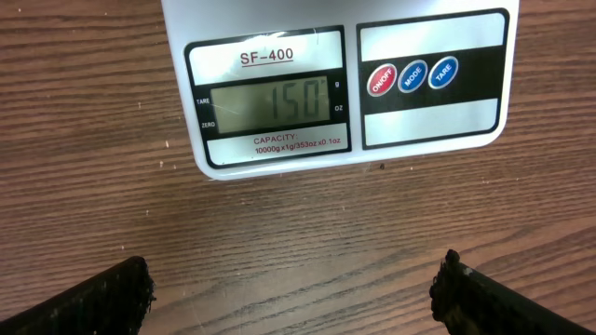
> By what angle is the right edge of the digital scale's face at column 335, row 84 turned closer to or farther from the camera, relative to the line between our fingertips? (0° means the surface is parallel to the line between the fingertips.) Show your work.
Normal (right, down, forward): x=0.07, y=0.30, z=-0.95
Line between the fingertips: x=1.00, y=0.01, z=0.00
Result: 4 deg farther.
